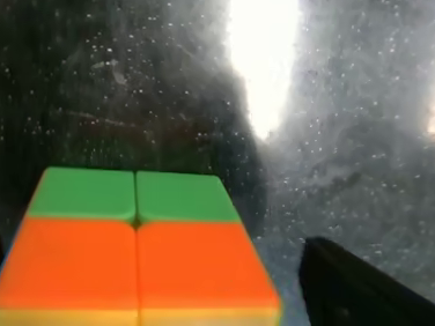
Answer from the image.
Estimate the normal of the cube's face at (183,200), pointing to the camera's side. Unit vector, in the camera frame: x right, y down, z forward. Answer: x=0.15, y=-0.91, z=-0.39
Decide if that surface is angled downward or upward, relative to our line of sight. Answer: upward
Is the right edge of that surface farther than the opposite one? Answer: yes
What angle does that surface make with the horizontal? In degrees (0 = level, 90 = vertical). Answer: 88 degrees
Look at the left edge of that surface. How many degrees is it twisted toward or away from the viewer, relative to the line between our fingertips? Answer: 4 degrees toward the viewer
